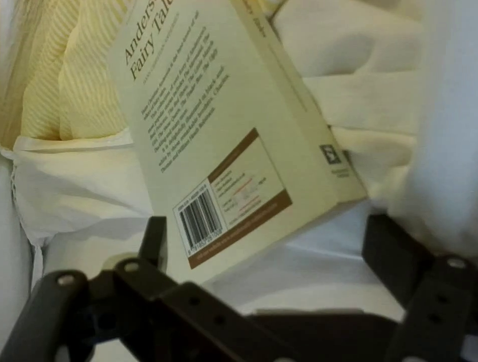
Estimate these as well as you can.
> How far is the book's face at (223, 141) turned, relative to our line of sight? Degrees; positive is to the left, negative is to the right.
50
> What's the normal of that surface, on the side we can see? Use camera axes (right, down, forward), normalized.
(-0.74, 0.06, -0.67)
